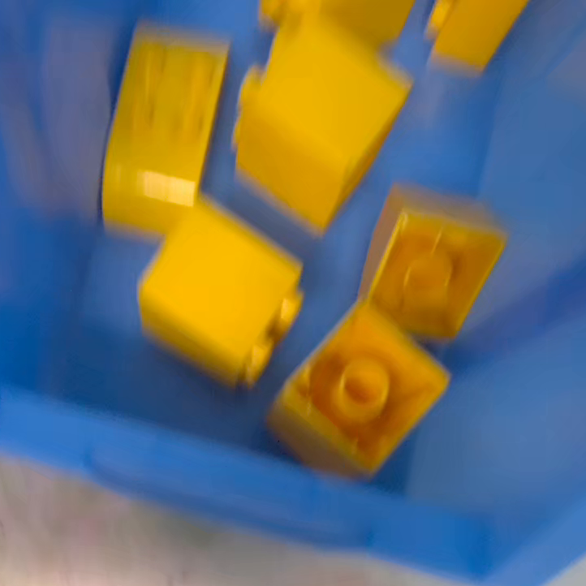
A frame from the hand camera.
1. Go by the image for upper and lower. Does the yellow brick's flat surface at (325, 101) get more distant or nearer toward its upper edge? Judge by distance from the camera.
More distant
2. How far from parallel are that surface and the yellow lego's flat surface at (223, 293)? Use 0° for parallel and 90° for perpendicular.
2°
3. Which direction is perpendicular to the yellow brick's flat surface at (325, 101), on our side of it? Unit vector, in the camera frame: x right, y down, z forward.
[0.20, -0.36, -0.91]
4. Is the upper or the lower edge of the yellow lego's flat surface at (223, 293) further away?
Upper
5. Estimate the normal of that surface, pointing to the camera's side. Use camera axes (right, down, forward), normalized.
[0.21, -0.39, -0.90]
